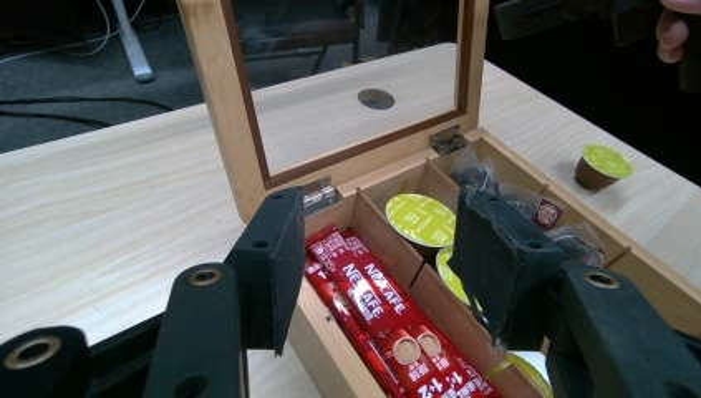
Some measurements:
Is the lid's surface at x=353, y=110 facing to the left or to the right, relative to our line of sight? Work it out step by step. Normal (right, down, forward): (0.59, 0.25, -0.77)
Result: right
